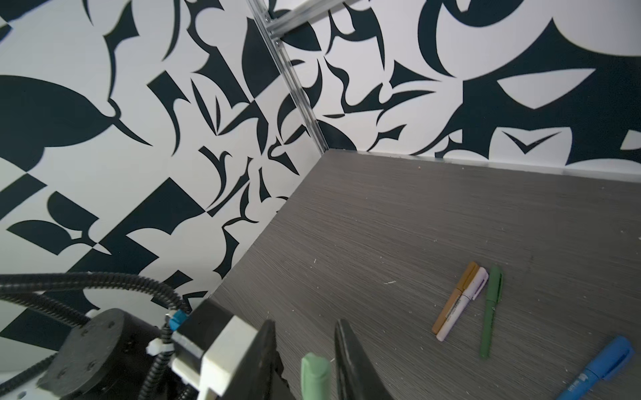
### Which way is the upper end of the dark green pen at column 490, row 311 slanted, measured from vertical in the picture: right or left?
right

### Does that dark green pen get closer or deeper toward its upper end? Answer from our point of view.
deeper

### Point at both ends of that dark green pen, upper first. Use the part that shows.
column 497, row 266 and column 482, row 358

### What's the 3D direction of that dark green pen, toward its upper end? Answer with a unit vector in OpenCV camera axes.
[0.48, -0.75, 0.45]

